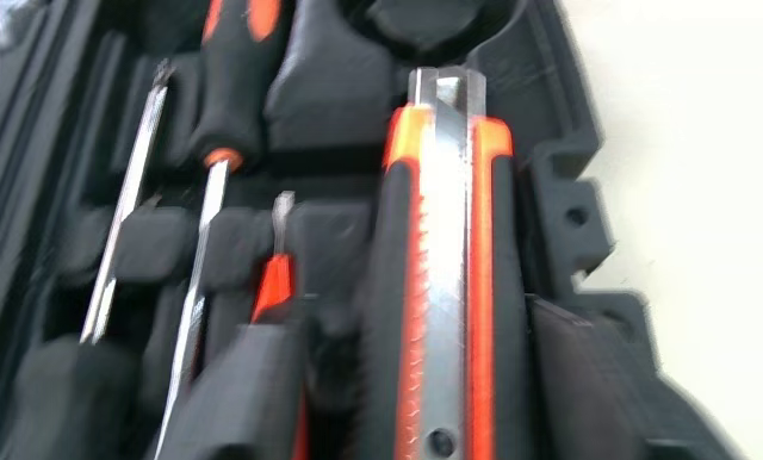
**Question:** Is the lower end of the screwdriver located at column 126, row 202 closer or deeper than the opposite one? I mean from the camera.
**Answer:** closer

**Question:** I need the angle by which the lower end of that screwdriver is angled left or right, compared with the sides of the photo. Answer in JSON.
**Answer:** {"direction": "left", "degrees": 16}

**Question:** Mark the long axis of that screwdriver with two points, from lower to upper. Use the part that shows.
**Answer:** column 86, row 343 and column 167, row 60

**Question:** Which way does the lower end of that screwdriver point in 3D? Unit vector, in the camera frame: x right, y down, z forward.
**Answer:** [0.03, 0.82, -0.58]

